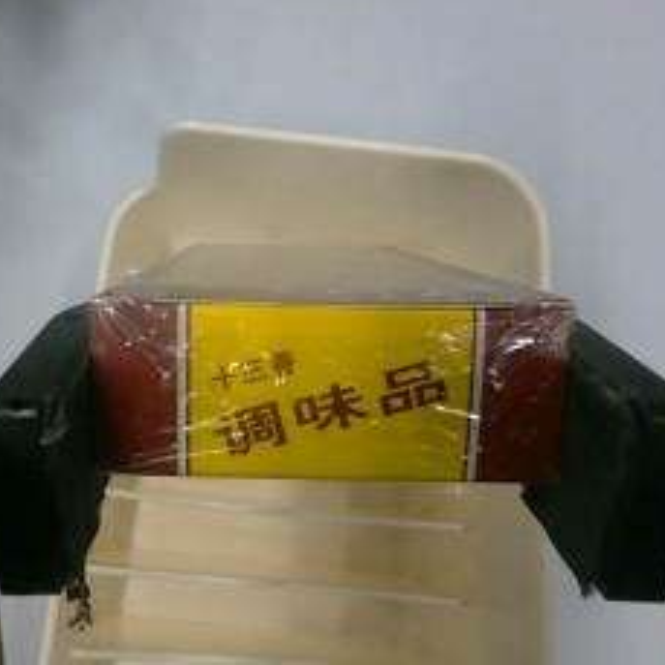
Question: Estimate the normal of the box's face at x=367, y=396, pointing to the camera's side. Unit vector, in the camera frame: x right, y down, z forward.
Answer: x=0.12, y=0.25, z=-0.96

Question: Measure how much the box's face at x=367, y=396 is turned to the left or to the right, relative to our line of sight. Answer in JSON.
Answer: {"direction": "right", "degrees": 10}

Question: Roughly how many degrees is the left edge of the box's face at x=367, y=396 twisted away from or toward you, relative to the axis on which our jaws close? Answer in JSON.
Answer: {"direction": "away", "degrees": 1}

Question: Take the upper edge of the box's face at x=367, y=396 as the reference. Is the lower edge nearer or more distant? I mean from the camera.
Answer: More distant

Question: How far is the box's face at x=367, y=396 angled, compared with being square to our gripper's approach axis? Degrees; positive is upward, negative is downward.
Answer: 5

